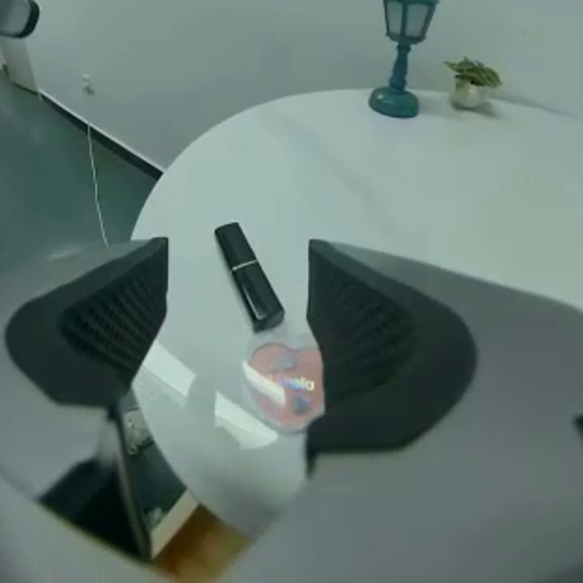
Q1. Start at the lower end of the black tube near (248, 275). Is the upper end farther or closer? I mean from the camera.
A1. Farther.

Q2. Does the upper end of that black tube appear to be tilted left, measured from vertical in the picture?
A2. Yes.

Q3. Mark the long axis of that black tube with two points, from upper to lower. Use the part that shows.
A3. (224, 224) and (274, 327)

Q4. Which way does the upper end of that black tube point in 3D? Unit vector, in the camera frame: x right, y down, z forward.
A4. x=-0.48, y=-0.79, z=0.38

